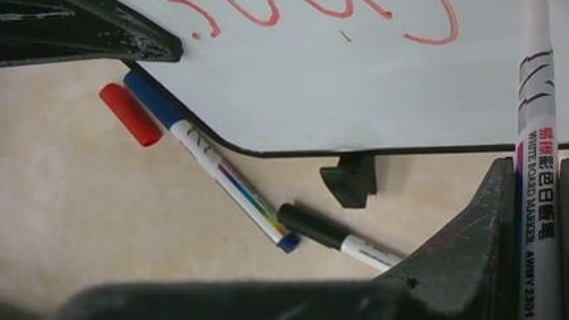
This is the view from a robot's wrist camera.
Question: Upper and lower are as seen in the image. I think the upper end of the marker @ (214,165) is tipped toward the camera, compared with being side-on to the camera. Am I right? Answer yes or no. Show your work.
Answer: Ends: upper (128,73); lower (293,249)
Axis, lower to upper (right, down, forward): (-0.63, -0.71, 0.32)
Result: No

